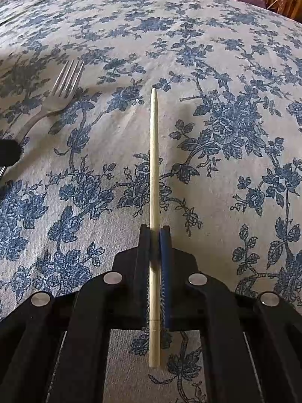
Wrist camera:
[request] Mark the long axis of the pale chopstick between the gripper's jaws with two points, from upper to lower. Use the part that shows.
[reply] (153, 88) and (156, 367)
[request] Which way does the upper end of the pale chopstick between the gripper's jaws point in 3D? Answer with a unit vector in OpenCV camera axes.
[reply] x=0.00, y=-0.91, z=0.42
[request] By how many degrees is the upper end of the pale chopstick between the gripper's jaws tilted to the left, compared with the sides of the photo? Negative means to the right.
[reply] 0
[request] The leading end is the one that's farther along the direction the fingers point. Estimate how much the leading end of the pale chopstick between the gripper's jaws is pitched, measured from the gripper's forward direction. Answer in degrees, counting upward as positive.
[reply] 44
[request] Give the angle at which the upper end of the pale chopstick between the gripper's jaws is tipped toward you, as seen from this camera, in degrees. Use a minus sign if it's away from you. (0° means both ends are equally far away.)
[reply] -27
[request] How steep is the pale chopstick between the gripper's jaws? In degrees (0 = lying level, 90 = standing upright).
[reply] 0°
